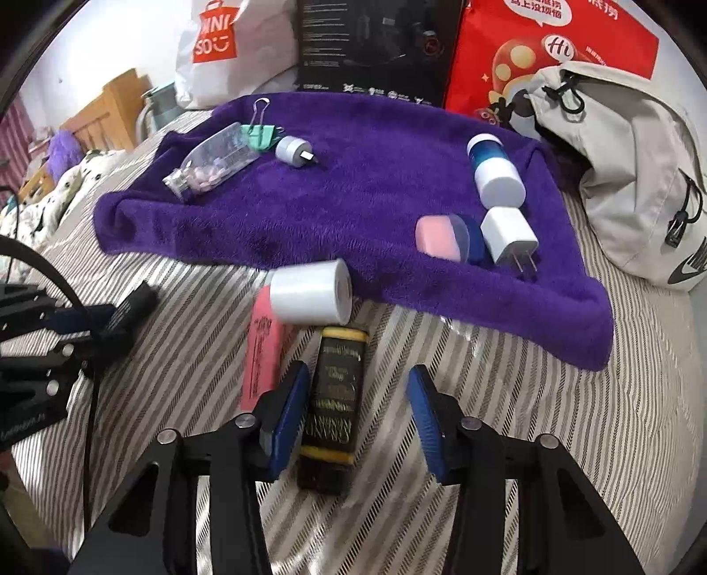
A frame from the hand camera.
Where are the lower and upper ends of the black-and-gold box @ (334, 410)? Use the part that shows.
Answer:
(323, 494) and (346, 326)
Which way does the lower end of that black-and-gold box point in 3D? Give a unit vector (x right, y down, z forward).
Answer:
(-0.12, 0.83, -0.54)
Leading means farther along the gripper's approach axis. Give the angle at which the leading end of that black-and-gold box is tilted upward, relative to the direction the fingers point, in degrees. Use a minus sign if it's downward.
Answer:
45
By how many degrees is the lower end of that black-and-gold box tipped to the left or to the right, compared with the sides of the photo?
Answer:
8 deg left
